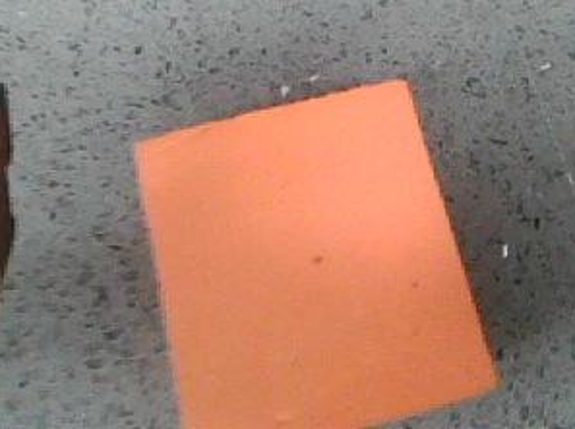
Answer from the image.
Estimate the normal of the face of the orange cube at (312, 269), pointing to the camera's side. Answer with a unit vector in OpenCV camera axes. (0.07, -0.22, -0.97)
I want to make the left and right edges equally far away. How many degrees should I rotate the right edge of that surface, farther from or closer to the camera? Turn it closer to the camera by 5 deg
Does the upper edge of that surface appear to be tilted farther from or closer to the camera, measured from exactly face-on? Farther from the camera
